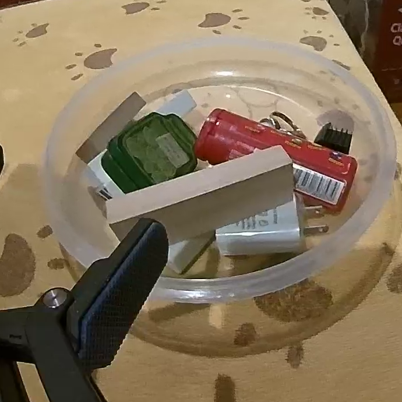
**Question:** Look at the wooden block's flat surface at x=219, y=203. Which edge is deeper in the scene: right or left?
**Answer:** right

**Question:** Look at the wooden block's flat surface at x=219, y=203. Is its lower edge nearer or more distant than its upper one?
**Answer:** more distant

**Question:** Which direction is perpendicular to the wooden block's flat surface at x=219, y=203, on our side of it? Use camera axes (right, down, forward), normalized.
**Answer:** (0.26, 0.70, -0.67)

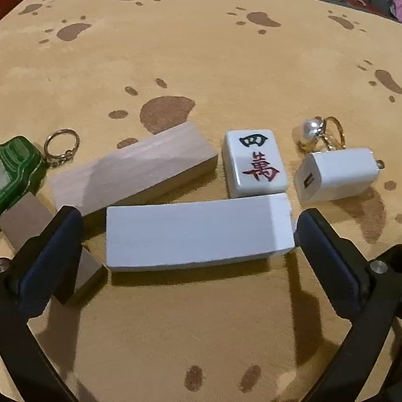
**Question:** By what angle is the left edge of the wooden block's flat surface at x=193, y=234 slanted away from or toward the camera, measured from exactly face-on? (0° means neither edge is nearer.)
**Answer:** 3° toward

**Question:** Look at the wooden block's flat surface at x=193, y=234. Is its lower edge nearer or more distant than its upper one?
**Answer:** nearer

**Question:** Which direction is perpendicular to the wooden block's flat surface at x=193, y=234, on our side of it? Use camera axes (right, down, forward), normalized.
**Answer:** (0.08, -0.38, -0.92)

